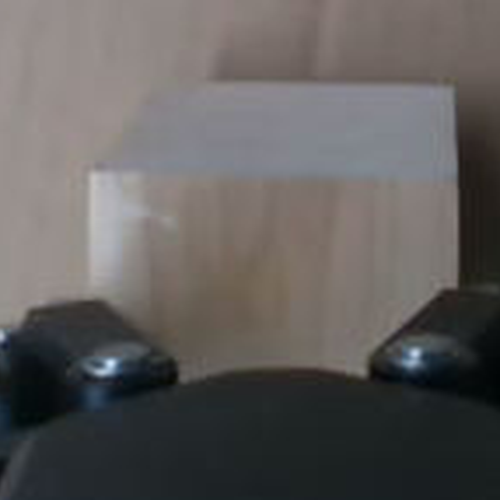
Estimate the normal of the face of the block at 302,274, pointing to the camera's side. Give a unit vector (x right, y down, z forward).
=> (-0.18, 0.15, -0.97)
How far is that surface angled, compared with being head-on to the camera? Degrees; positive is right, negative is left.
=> -9
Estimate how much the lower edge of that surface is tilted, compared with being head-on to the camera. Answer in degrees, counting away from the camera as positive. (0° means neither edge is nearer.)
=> 9
